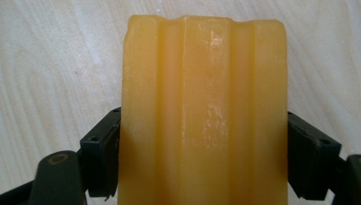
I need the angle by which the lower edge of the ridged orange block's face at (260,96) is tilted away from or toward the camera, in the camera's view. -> 5° toward
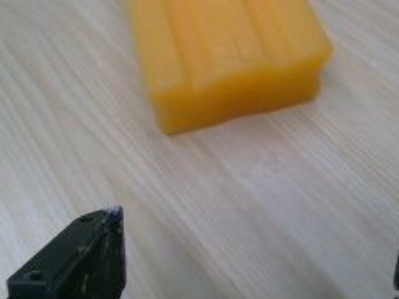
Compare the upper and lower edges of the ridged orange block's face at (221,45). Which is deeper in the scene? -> upper
